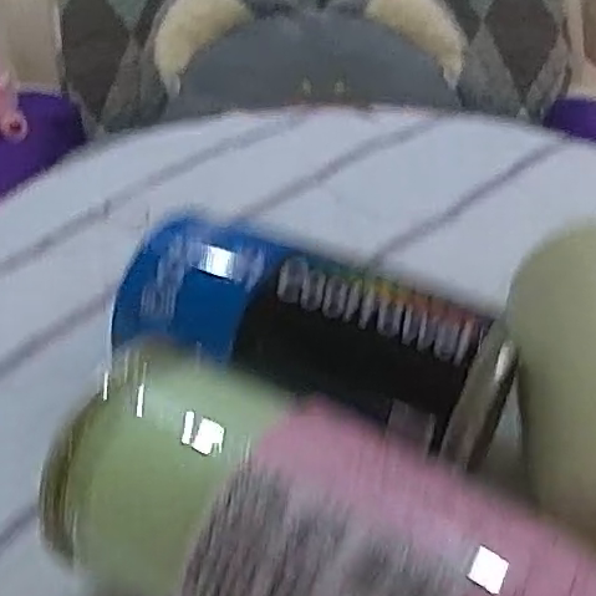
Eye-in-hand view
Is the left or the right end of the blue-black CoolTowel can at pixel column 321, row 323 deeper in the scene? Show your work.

Ends: right column 505, row 406; left column 131, row 255
Axis, left to right (right, down, forward): [0.86, 0.33, -0.37]
Result: Left.

